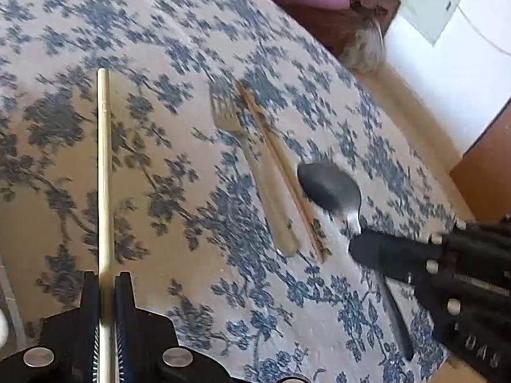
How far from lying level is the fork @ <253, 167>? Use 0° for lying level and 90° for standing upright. 0°
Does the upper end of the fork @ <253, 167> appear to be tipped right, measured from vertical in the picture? No
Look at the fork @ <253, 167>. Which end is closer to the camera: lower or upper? Lower
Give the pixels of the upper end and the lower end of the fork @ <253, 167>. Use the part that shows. <209, 81> and <292, 255>
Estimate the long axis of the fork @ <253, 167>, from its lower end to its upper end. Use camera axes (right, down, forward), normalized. [-0.37, -0.82, 0.44]
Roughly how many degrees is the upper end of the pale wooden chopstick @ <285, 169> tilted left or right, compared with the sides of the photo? 25° left
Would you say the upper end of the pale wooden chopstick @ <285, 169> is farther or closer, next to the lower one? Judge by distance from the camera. Farther
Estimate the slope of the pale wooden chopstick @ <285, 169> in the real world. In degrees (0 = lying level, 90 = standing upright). 0°
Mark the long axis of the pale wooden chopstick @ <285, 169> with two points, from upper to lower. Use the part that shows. <238, 79> and <324, 261>
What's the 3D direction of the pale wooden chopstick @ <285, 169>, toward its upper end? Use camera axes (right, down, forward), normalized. [-0.34, -0.82, 0.46]
